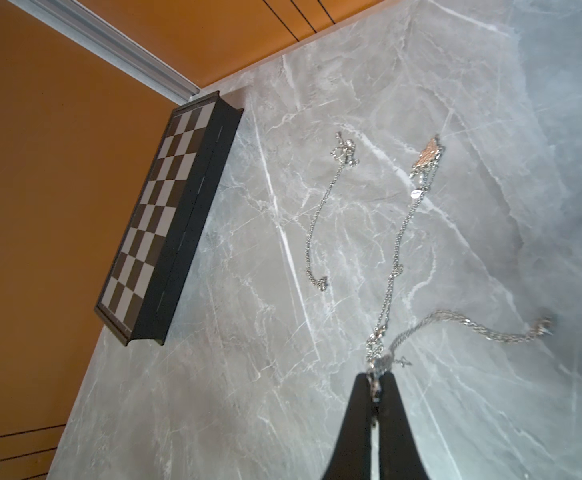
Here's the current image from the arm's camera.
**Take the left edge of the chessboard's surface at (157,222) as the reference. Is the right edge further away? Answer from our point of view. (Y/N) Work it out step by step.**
Normal (right, down, forward): x=-0.74, y=-0.27, z=-0.62
Result: N

